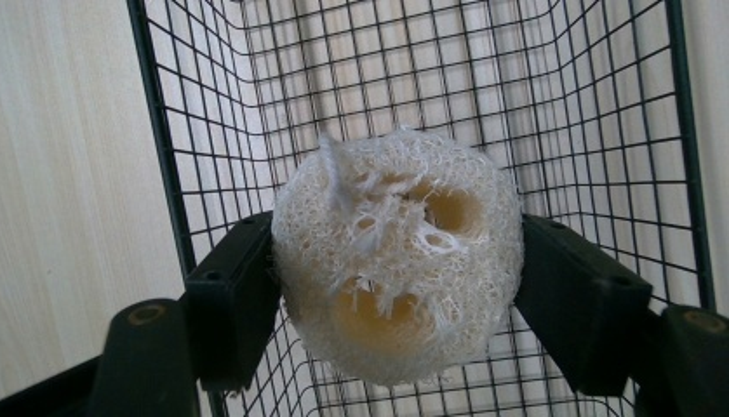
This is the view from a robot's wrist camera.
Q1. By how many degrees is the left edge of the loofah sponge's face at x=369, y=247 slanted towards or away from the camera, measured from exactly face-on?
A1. Towards by 4 deg.

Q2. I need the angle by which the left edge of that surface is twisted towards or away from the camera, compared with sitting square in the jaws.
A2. Towards by 2 deg.

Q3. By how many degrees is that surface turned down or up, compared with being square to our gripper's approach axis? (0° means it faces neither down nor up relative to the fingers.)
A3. Up by 8 deg.

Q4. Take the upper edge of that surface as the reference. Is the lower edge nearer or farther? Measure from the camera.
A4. Farther.

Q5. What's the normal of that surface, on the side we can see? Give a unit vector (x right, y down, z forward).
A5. (0.05, 0.18, -0.98)

